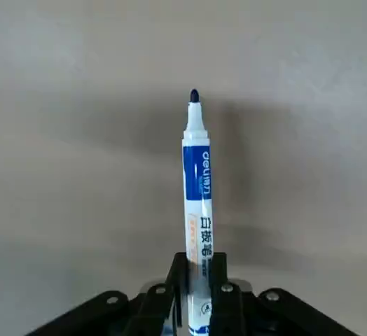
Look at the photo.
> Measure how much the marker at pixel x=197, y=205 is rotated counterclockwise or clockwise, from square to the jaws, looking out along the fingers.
1° CCW
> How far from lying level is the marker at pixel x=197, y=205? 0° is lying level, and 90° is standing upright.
10°
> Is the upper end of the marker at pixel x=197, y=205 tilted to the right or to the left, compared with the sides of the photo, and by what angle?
2° left
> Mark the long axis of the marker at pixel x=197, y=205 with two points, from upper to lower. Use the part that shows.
x=194, y=89 and x=201, y=335
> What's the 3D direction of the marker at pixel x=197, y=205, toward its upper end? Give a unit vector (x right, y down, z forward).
(-0.03, -1.00, -0.02)
